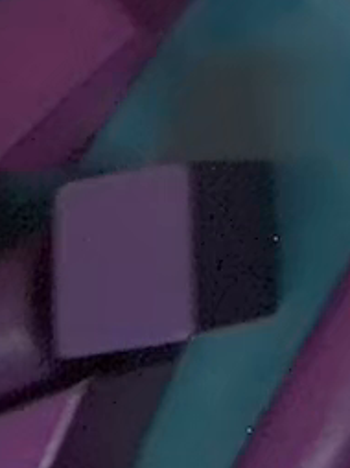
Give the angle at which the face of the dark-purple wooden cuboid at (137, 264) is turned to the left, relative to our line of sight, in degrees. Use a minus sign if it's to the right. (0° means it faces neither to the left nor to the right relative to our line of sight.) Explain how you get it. Normal (right, down, forward): [-0.51, 0.04, -0.86]
Result: 32
